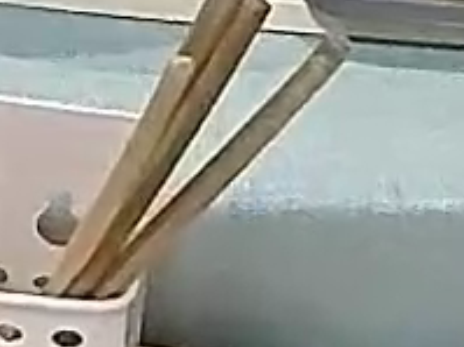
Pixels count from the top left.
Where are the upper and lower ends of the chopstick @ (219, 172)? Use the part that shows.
(342, 44) and (92, 297)
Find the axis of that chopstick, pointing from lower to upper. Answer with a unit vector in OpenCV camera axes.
x=0.53, y=-0.54, z=-0.65
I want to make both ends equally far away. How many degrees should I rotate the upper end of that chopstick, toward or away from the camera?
Turn it away from the camera by 41°
